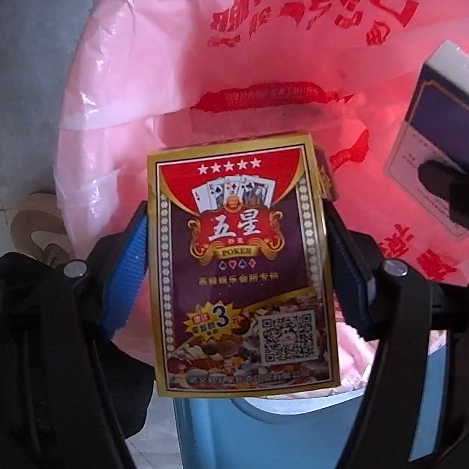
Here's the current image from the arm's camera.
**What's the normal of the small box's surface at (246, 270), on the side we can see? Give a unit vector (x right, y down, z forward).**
[-0.13, -0.12, -0.98]

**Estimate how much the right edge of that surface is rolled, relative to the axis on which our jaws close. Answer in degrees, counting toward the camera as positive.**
8

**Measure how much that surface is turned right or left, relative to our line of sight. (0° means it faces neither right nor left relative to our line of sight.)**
6° left.

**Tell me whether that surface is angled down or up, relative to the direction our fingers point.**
Up.

